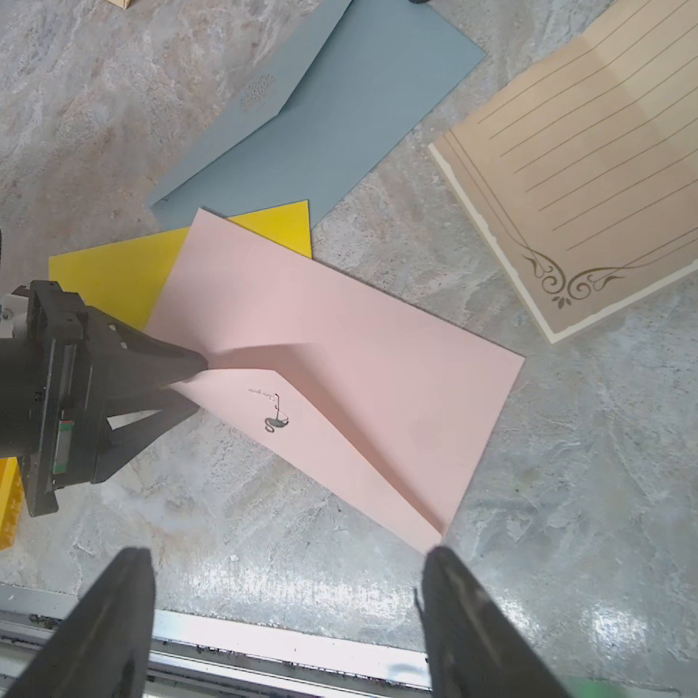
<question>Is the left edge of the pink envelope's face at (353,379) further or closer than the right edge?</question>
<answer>further</answer>
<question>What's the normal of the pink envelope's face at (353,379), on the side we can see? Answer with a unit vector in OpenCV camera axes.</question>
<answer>x=-0.23, y=-0.04, z=-0.97</answer>
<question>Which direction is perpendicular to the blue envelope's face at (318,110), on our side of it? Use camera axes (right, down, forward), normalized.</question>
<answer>x=-0.24, y=-0.04, z=-0.97</answer>
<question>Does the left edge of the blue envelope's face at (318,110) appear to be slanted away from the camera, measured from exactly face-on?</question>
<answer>yes</answer>
